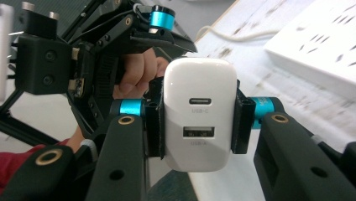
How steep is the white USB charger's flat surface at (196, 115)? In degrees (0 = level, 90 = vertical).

71 deg

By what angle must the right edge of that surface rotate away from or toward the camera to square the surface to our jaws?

turn it away from the camera by 1 deg

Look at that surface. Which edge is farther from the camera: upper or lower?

the lower edge

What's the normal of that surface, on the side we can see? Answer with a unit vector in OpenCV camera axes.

x=-0.02, y=0.18, z=-0.98

